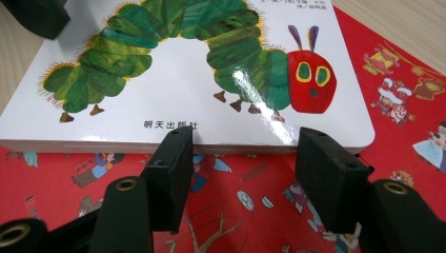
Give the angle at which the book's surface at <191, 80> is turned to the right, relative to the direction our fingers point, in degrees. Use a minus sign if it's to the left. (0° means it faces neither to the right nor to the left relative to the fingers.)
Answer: 1
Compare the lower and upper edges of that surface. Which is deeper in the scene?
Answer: Upper
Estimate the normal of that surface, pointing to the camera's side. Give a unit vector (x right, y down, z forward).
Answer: [0.02, -0.46, -0.89]
